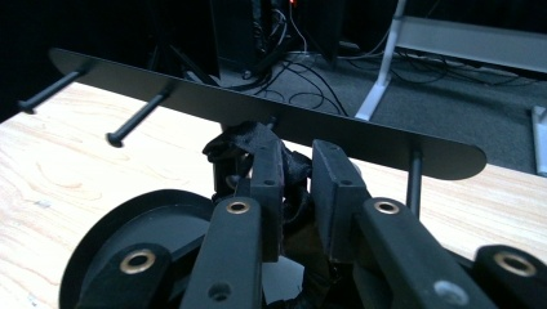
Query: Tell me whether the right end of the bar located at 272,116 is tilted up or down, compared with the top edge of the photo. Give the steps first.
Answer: Ends: right 483,170; left 49,60
Result: Down.
